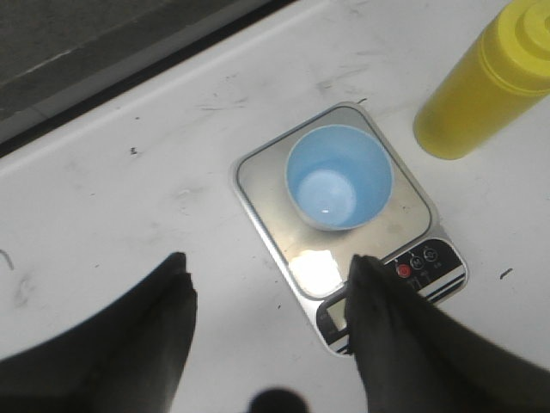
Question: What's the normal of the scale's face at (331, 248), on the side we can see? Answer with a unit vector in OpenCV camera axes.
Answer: (0.01, -0.18, -0.98)

